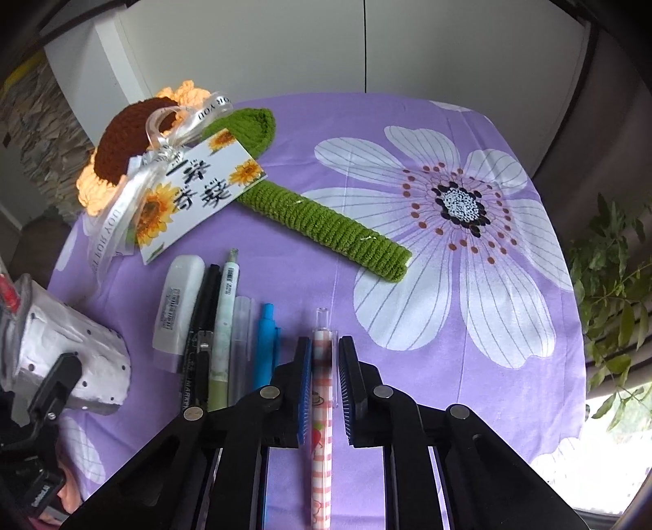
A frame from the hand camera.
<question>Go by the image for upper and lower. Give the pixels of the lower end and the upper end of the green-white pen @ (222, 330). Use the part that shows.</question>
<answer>(216, 412) and (235, 249)</answer>
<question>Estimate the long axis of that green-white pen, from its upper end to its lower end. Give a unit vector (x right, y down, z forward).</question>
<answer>x=0.00, y=0.88, z=-0.48</answer>
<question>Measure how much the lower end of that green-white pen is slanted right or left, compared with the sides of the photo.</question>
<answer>Left by 7 deg.</answer>
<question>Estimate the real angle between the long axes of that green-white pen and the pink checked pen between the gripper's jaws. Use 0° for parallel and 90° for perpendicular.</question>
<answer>6 deg.</answer>
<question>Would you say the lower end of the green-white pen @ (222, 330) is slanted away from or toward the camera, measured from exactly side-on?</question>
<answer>Toward the camera.</answer>
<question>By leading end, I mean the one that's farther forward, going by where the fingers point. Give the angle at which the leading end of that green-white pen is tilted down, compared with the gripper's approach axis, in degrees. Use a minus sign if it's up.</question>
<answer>-50</answer>
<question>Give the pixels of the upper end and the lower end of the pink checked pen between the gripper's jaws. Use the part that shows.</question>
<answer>(322, 309) and (321, 529)</answer>
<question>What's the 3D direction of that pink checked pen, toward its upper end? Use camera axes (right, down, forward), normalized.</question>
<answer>x=0.00, y=-0.92, z=0.38</answer>
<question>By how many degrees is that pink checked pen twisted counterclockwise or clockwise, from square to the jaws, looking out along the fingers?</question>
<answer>0 deg.</answer>
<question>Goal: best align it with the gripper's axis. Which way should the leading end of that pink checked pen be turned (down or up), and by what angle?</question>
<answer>Turn it down by 56 deg.</answer>
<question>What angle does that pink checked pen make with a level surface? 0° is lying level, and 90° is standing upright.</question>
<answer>6 deg.</answer>
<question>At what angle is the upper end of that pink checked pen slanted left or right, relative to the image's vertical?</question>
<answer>0 deg.</answer>
